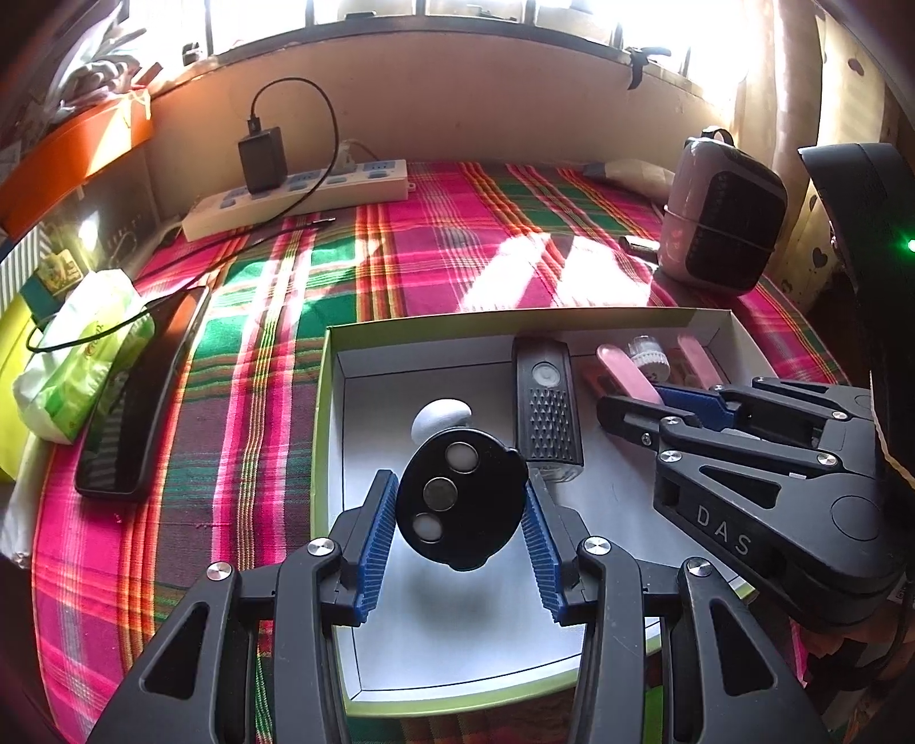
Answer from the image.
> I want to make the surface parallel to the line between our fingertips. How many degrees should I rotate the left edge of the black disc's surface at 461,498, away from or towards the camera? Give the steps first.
Normal (right, down, forward): [-0.07, -0.21, -0.97]
Line between the fingertips: [1.00, 0.01, 0.01]
Result: Turn it towards the camera by 5 degrees.
